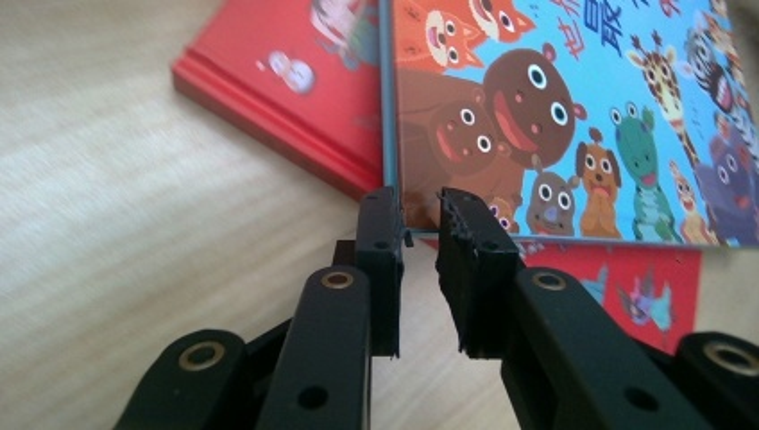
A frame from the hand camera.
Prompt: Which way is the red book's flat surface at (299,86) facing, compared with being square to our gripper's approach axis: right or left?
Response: Right

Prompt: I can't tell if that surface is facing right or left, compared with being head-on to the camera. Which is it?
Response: Right

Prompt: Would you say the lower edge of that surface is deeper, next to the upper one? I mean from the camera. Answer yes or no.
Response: No

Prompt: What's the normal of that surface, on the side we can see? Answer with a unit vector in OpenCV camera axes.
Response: x=0.44, y=-0.12, z=-0.89

